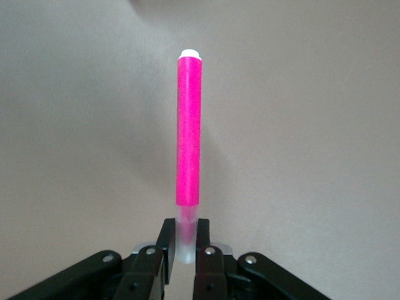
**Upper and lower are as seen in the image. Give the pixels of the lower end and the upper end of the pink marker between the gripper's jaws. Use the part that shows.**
(x=186, y=262) and (x=190, y=49)

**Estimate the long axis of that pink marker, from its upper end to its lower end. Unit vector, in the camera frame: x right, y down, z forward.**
x=-0.03, y=0.98, z=0.17

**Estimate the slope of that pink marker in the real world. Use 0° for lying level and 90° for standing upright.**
13 deg.

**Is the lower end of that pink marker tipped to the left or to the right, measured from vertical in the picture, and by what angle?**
To the left by 1 deg.

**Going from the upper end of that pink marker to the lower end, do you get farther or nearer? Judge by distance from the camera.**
Farther.

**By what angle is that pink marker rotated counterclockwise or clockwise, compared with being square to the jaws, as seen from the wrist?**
Clockwise by 3 deg.

